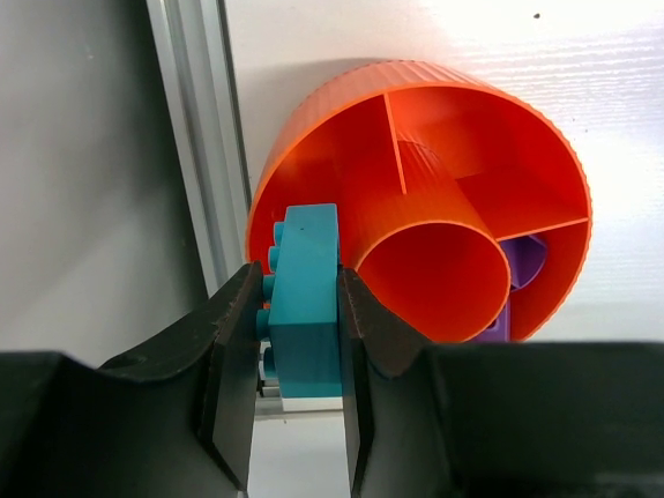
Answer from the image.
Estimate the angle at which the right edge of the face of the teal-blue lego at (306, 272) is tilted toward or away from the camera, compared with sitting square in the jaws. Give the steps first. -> Normal (right, down, forward): [-0.05, -0.82, -0.56]
Line between the fingertips: [1.00, -0.01, 0.03]
Result: Toward by 3°
